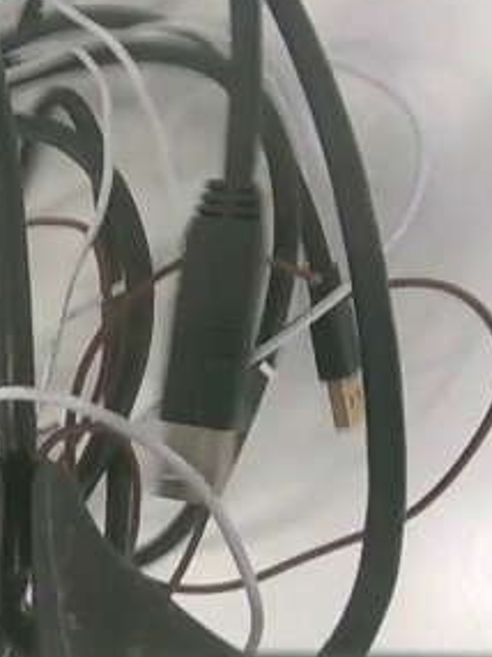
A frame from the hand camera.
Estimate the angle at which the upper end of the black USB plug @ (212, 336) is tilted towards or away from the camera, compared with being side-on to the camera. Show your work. Ends: upper (235, 183); lower (190, 486)
Axis, lower to upper (right, down, forward): (0.14, -0.99, -0.05)
Result: 4° towards
